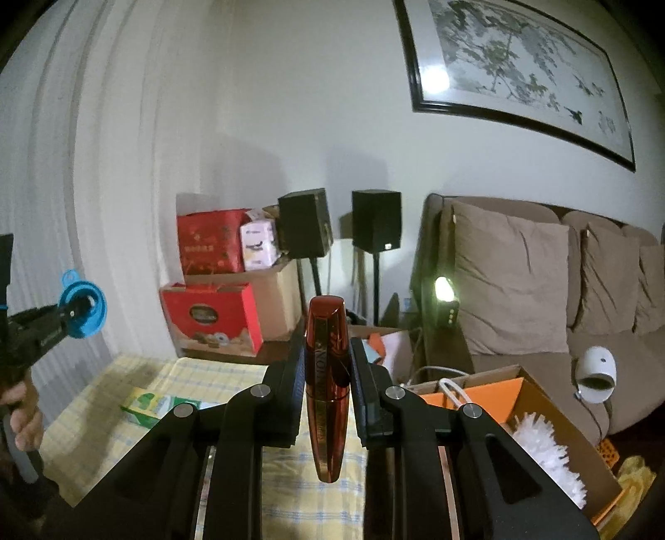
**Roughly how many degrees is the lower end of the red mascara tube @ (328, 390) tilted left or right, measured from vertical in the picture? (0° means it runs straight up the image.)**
0°

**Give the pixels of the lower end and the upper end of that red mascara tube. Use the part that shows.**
(328, 482) and (327, 295)

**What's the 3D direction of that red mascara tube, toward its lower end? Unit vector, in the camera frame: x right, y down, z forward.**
[0.00, 1.00, 0.06]

